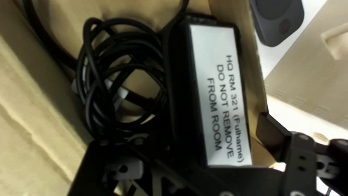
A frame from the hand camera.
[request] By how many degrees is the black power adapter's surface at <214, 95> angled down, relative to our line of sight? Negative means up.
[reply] -4
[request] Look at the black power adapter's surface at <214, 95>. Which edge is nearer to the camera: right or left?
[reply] the left edge
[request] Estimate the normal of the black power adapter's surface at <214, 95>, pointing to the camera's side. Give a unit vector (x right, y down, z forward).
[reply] [0.49, -0.05, -0.87]
